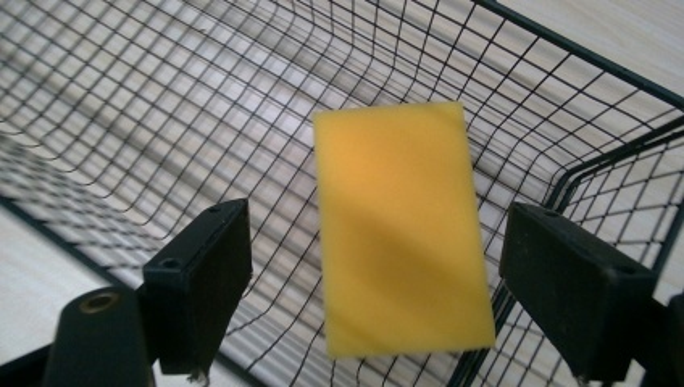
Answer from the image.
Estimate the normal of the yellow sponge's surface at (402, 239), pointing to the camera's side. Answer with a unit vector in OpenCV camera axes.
[-0.02, -0.22, -0.97]

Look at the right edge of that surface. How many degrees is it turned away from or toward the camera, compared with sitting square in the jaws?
Toward the camera by 2°.

